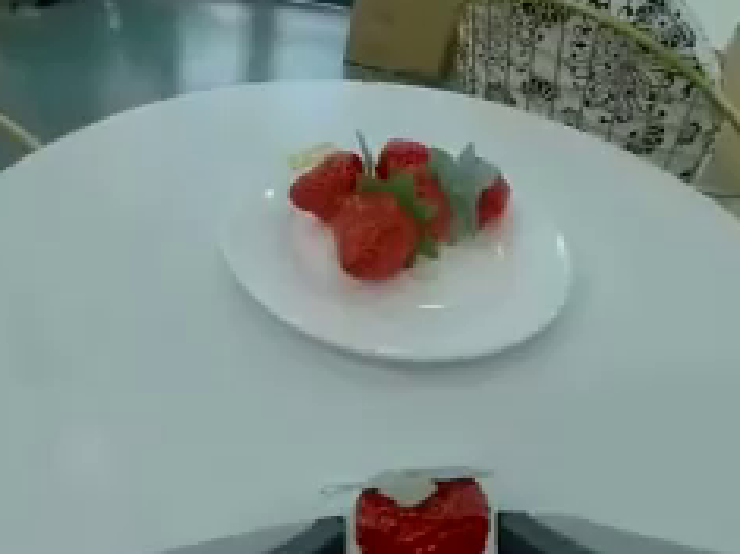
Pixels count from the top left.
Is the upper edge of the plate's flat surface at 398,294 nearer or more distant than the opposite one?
More distant.
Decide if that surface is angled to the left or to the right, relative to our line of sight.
Right.
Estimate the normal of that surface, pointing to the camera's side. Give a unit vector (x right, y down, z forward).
x=0.11, y=-0.74, z=-0.66
